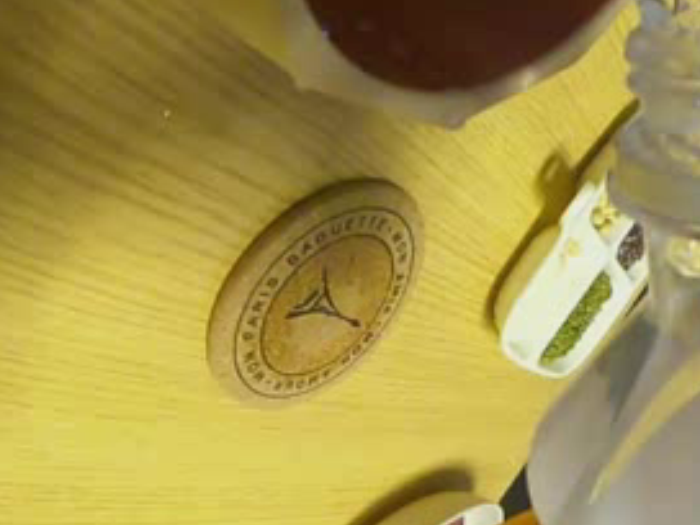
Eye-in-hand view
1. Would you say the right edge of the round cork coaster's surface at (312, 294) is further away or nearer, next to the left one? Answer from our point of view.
further away
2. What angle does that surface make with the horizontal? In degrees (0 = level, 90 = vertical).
1 degree
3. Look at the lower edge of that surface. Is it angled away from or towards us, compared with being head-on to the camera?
away from us
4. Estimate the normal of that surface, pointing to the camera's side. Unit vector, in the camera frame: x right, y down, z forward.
(0.70, 0.44, -0.56)
